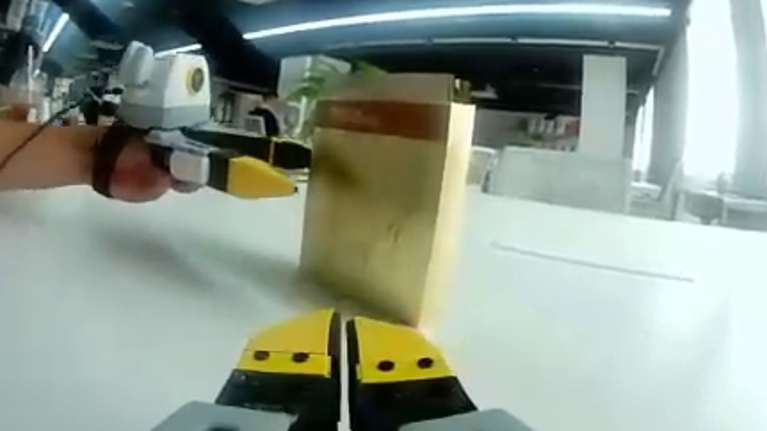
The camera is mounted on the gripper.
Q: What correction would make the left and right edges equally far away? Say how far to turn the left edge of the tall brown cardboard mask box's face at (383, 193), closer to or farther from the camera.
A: Turn it 35 degrees closer to the camera
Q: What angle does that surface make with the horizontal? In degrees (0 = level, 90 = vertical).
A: 90 degrees
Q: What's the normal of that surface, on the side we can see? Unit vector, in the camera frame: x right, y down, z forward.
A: [-0.57, 0.09, -0.82]
